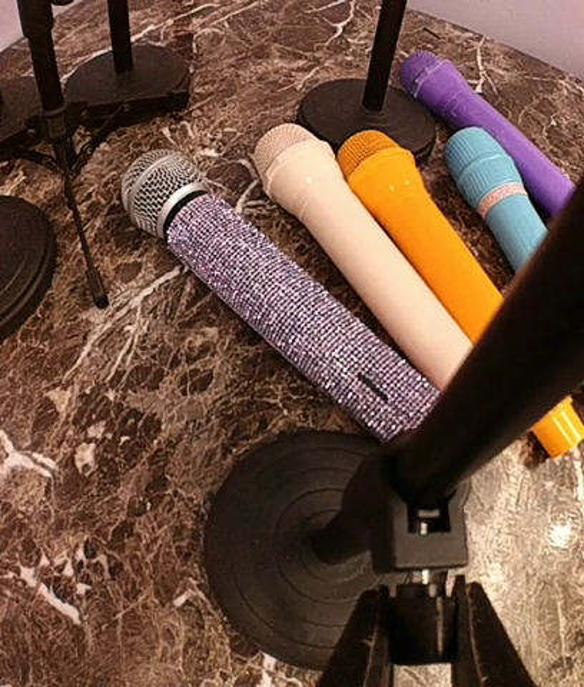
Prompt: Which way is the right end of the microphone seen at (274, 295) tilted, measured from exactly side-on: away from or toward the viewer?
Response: Toward.

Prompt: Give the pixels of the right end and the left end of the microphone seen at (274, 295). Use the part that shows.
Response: (417, 425) and (135, 160)

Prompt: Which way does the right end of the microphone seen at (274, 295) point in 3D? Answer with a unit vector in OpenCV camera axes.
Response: x=0.71, y=0.66, z=-0.24

